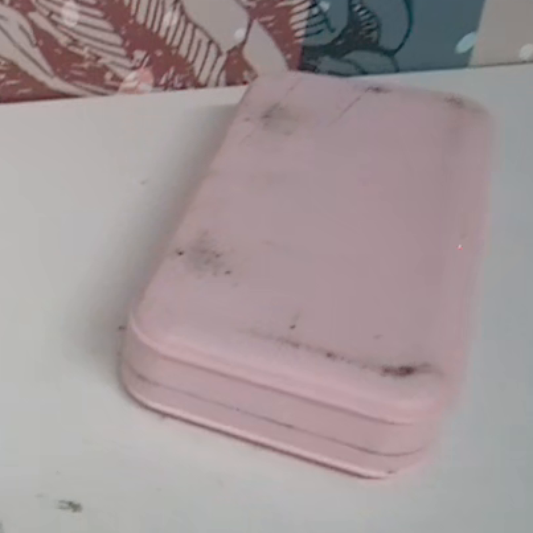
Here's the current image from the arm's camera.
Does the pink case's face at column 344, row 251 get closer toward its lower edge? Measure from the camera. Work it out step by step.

Normal (right, down, forward): (0.21, -0.82, -0.54)
Result: Yes.

